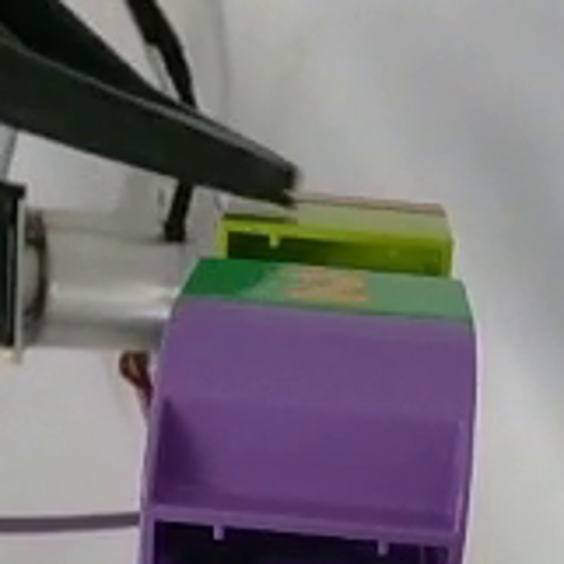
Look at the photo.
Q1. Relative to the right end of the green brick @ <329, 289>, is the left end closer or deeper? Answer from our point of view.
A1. Deeper

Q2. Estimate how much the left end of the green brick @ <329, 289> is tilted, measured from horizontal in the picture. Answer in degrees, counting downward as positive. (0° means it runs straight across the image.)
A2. -6

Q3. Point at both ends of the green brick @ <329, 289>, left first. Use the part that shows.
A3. <185, 274> and <472, 303>

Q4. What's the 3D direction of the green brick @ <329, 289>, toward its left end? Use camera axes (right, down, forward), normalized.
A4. [-0.97, -0.09, 0.21]

